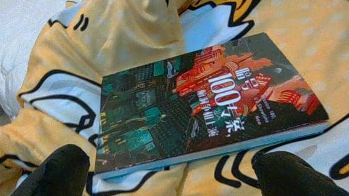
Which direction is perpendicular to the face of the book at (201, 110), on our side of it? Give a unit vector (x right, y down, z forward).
x=-0.25, y=-0.70, z=-0.67
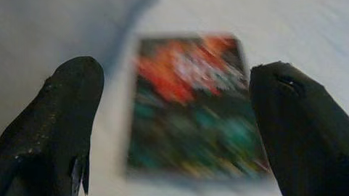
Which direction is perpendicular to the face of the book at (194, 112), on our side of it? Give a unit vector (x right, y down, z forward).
x=0.10, y=-0.62, z=-0.78
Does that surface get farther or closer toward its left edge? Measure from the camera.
closer
